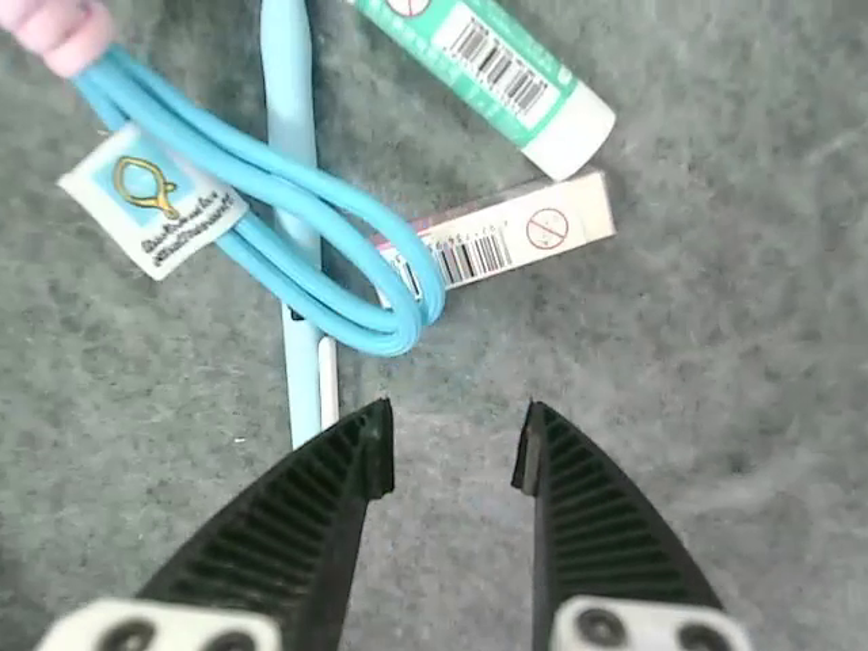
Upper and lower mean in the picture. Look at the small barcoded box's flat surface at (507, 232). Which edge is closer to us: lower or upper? The upper edge
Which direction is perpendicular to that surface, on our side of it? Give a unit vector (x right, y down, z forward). [0.01, 0.36, -0.93]
